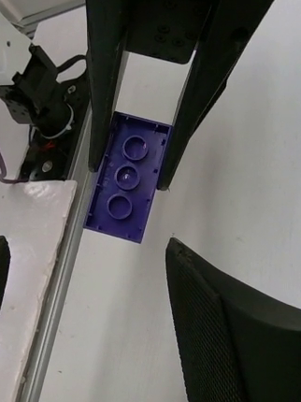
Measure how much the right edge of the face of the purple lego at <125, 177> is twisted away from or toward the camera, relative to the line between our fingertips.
toward by 5°
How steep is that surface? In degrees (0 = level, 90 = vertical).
34°
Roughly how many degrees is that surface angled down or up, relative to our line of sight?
up by 8°
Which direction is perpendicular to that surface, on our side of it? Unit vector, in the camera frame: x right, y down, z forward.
(0.05, -0.07, -1.00)
